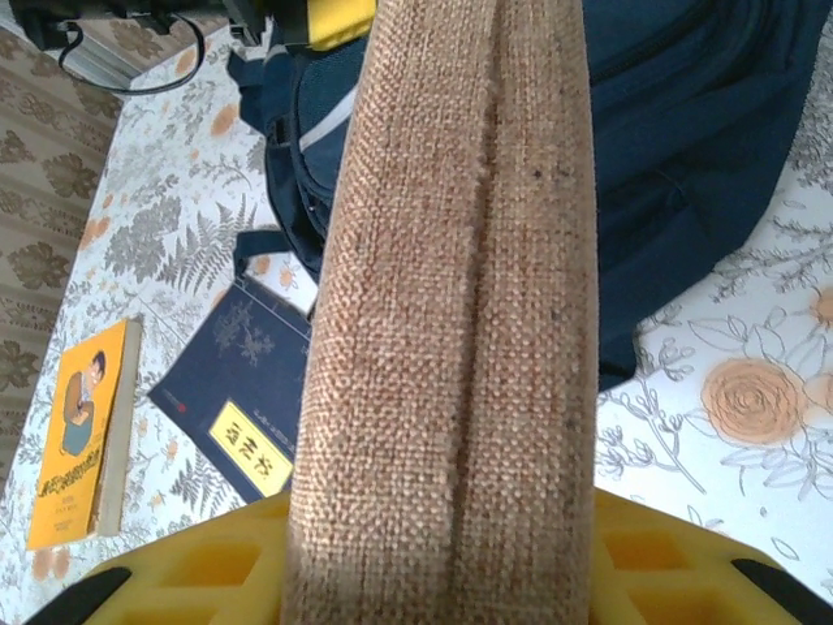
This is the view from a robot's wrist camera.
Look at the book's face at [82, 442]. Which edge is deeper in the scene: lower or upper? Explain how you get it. Normal (right, down, forward): (-0.58, -0.29, -0.76)
Result: The upper edge
